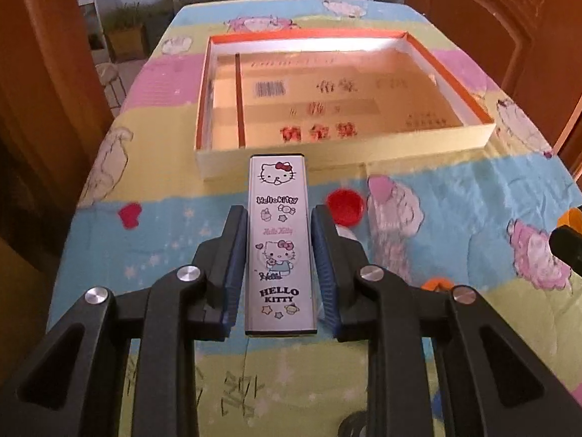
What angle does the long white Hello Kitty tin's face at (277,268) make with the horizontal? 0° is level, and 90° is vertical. 10°
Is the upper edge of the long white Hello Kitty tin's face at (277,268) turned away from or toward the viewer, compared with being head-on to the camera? away
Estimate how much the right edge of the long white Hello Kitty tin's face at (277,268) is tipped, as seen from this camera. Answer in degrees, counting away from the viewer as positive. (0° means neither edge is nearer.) -3
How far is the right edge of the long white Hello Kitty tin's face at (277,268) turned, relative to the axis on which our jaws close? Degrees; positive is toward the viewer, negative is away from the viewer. 3
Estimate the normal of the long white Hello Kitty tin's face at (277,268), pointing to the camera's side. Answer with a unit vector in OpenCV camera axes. [-0.02, -0.39, -0.92]
